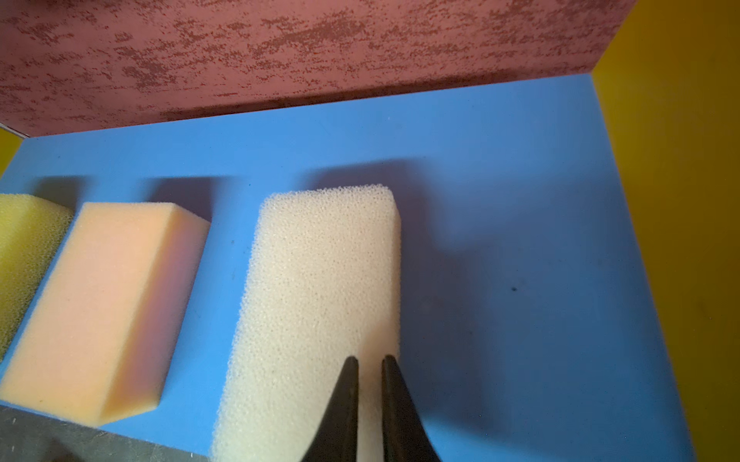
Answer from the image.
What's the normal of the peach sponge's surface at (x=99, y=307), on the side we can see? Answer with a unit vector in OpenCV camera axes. [-0.19, -0.32, -0.93]
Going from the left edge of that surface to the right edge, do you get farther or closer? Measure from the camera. Closer
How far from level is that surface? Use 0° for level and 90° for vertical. 1°
